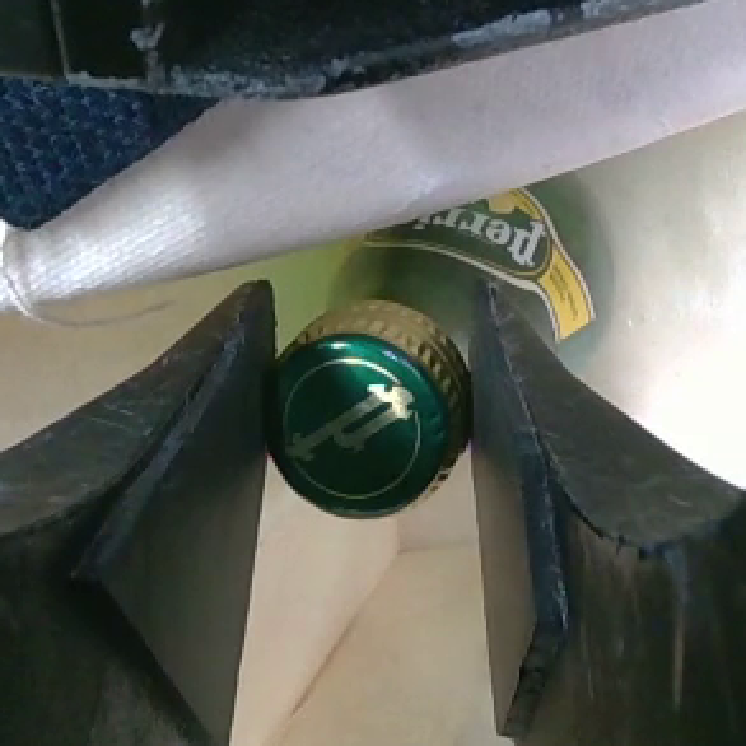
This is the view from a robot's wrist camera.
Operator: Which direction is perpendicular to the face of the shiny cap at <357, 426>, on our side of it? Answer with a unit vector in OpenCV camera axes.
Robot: (-0.25, 0.23, -0.94)
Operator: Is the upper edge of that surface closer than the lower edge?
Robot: yes
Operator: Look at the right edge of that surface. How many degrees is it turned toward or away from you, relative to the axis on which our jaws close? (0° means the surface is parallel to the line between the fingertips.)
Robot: 12 degrees toward
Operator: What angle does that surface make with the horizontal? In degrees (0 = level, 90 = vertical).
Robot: 3 degrees
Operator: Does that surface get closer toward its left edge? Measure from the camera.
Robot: no
